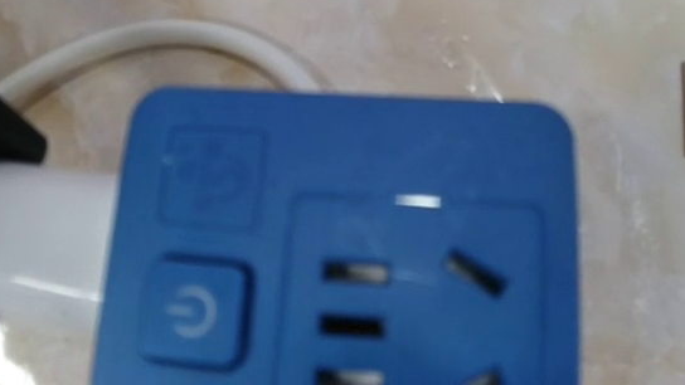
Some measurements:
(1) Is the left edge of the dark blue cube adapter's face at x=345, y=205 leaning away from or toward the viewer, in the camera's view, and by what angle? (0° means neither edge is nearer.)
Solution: Away from the viewer by 2 degrees
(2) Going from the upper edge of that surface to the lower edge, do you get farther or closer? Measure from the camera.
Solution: Closer
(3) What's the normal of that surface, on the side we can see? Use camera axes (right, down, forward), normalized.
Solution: x=-0.05, y=-0.23, z=-0.97
